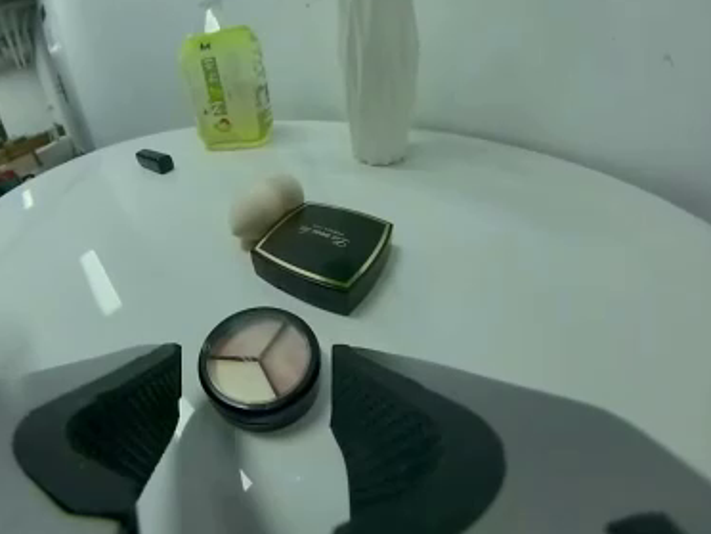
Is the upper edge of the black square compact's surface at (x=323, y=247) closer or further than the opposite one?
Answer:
Further.
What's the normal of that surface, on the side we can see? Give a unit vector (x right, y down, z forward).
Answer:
x=0.04, y=-0.71, z=-0.70
